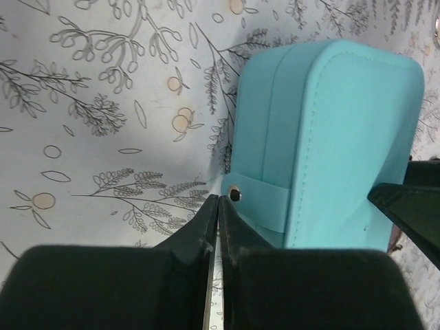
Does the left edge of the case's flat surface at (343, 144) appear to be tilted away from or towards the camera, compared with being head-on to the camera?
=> towards the camera
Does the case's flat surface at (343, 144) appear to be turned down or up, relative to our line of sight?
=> down
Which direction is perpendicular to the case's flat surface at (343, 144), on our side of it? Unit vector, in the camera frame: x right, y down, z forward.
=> x=0.52, y=0.23, z=-0.82
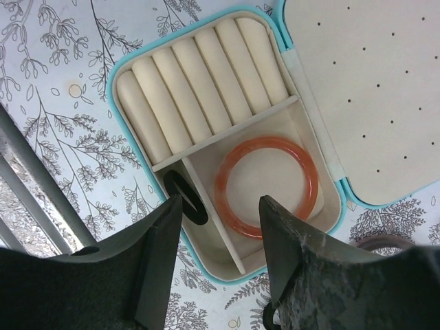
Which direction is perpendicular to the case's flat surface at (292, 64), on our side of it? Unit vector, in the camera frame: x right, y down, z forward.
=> x=0.07, y=0.12, z=-0.99
